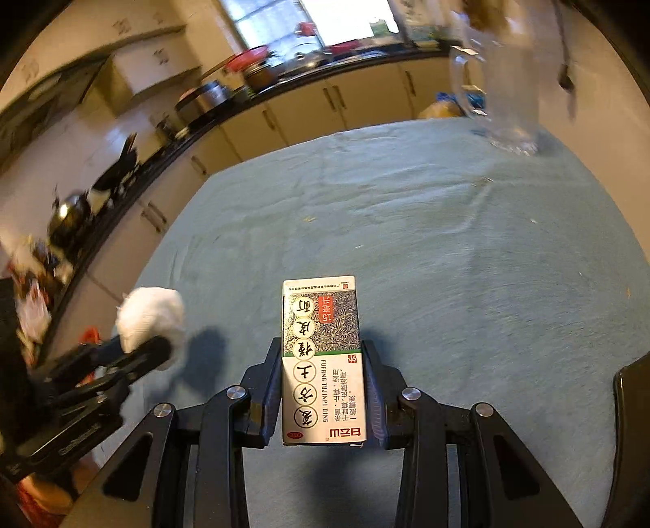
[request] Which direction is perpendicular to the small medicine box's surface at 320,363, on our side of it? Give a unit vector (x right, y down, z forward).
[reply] (-0.06, -0.51, -0.86)
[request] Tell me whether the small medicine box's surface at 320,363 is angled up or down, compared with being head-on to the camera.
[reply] up
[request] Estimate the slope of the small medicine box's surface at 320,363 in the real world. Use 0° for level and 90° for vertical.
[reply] 19 degrees
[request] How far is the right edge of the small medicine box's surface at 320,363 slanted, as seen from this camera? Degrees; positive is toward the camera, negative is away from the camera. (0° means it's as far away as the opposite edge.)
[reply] 4
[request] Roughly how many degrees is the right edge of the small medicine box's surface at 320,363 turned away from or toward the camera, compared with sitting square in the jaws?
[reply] toward by 5 degrees
